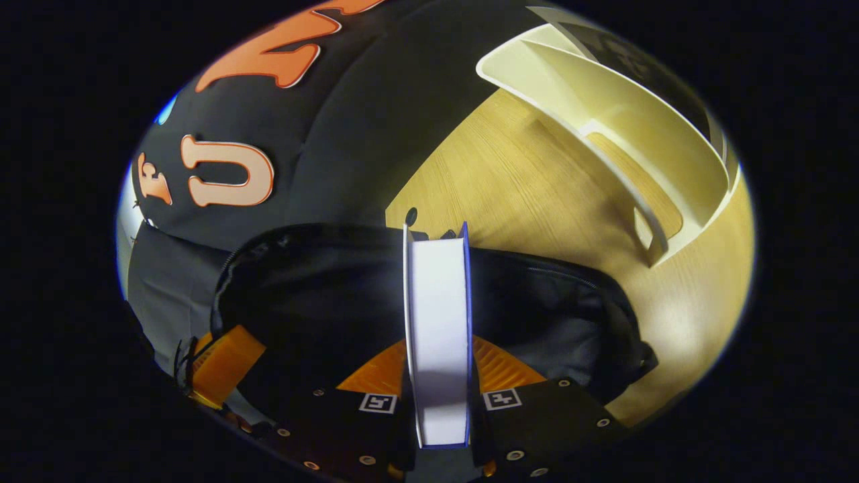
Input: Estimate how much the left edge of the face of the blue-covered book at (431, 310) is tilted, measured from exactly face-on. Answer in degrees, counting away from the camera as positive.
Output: 7
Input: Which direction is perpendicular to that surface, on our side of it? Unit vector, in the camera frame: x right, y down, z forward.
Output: [-0.13, -0.29, -0.95]
